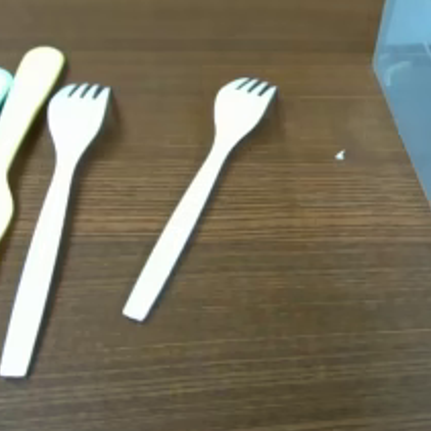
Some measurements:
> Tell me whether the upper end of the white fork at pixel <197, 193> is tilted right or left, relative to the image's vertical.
right
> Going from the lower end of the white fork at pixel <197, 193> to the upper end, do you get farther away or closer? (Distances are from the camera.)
farther away
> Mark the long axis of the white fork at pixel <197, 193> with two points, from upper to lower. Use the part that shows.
<256, 77> and <132, 319>
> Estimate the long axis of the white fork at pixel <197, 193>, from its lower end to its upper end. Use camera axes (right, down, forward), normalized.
x=0.35, y=-0.75, z=0.56
